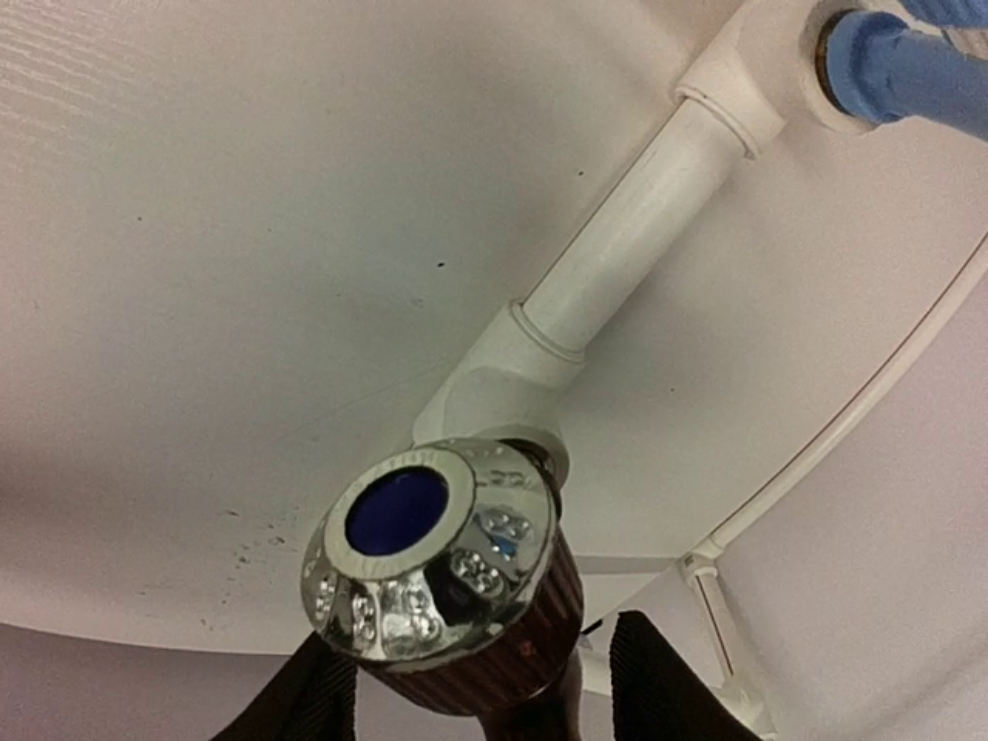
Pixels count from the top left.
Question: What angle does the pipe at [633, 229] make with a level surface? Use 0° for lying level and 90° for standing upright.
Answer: 0 degrees

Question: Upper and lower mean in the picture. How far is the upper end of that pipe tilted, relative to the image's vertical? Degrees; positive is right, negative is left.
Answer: 39

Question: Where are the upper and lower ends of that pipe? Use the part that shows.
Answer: [721, 120] and [543, 336]

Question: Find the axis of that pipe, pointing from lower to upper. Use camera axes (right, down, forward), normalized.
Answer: (0.59, -0.71, -0.38)

